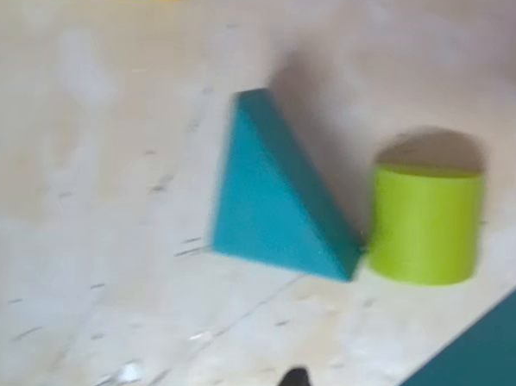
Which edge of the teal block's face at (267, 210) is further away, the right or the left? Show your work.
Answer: Normal (right, down, forward): [-0.29, 0.14, -0.95]
Result: The left edge
